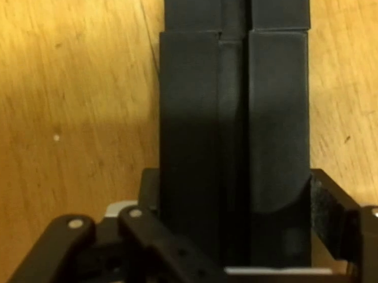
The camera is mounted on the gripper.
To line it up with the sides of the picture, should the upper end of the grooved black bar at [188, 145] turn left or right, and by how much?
0°
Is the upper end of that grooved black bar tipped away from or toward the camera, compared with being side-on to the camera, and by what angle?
Away by 5°
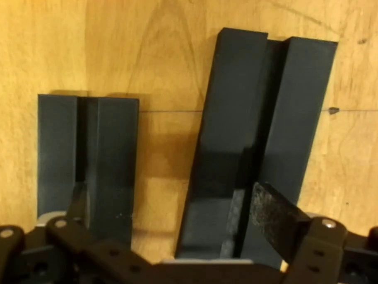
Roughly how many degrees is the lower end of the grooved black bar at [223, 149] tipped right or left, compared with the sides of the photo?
Left by 12°
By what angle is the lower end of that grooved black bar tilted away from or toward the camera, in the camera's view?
Away by 7°
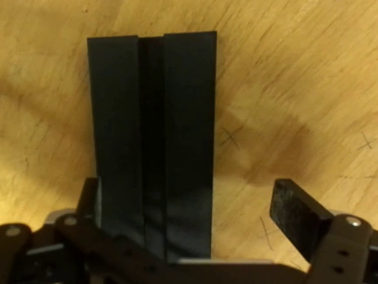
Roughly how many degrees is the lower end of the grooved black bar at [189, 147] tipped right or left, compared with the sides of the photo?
Left by 1°
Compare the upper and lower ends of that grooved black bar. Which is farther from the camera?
Lower
